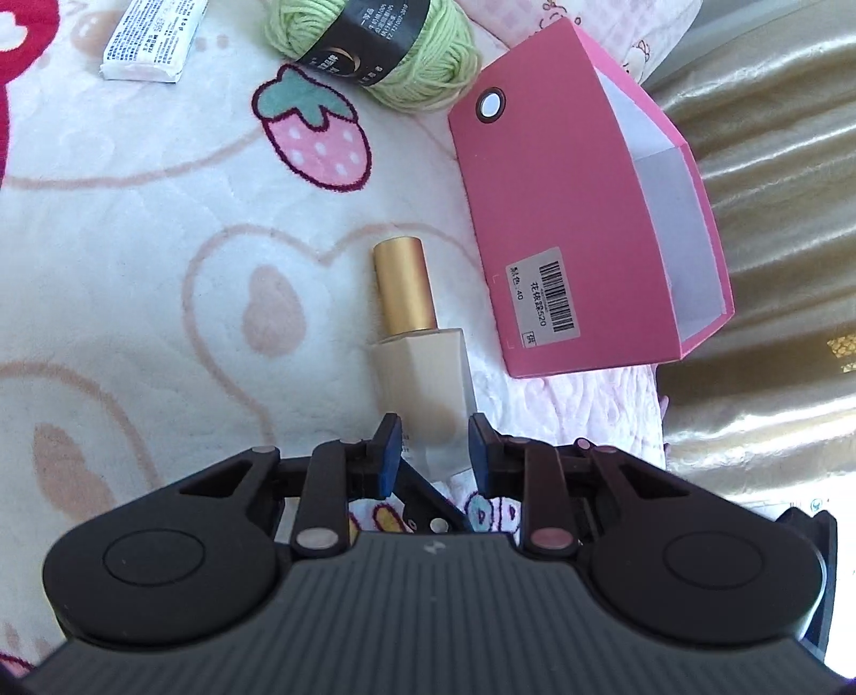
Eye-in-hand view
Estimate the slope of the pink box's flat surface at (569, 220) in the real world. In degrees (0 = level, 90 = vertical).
89 degrees.
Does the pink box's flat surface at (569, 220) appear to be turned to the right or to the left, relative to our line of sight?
To the left.
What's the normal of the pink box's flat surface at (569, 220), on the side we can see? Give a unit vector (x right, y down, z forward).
x=-0.76, y=0.13, z=-0.63
